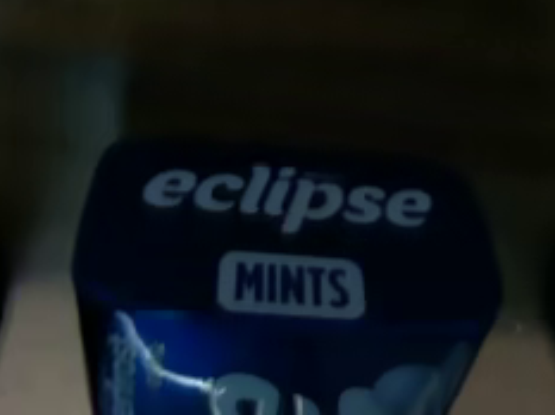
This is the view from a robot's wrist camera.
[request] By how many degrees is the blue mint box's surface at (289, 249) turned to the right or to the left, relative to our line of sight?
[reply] Right by 7 deg
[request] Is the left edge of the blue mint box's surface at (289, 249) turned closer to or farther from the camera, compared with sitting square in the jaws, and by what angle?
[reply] Closer by 5 deg
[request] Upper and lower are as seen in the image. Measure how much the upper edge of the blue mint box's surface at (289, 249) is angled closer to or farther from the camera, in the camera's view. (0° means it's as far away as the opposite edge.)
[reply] Farther by 31 deg
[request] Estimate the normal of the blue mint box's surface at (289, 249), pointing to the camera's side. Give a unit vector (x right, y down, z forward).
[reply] (0.09, -0.56, -0.83)
